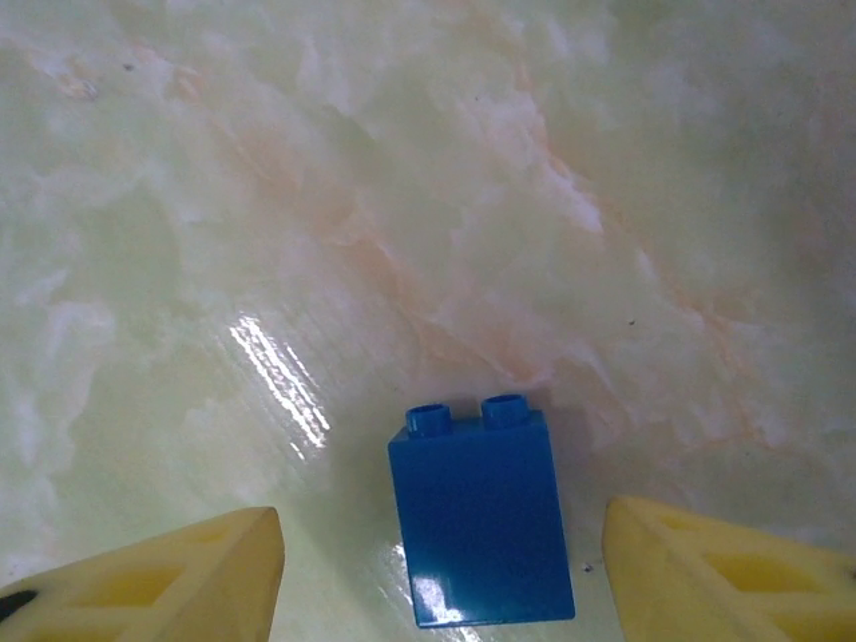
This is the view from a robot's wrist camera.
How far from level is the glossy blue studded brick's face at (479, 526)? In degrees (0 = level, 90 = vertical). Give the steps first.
Normal (right, down, forward): [-0.16, 0.04, -0.99]
Up: [-0.16, 0.04, -0.99]
Result: 0°

